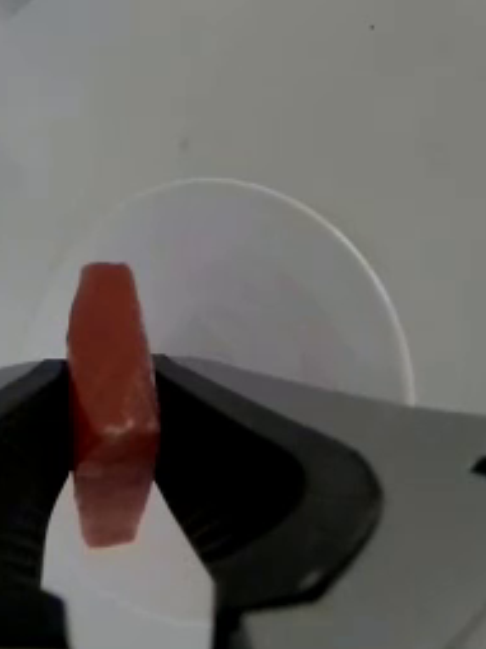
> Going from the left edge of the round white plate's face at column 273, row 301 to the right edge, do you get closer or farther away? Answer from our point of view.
closer
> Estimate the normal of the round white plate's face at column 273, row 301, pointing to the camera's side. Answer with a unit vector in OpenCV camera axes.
(-0.43, 0.01, -0.90)
